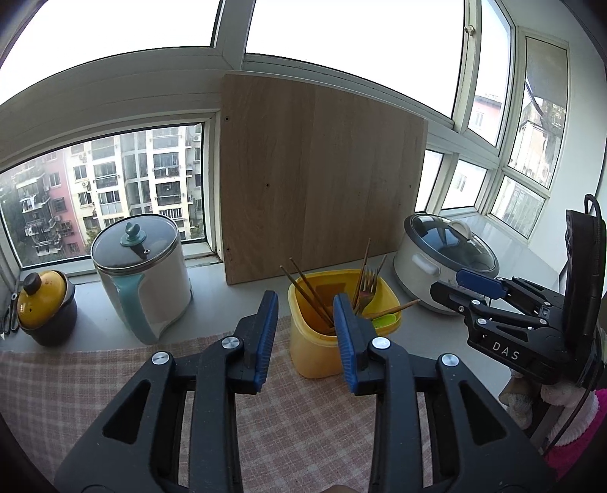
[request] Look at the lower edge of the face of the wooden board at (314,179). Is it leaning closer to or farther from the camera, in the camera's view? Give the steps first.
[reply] Normal (right, down, forward): [0.45, 0.42, -0.79]
Result: Farther from the camera.
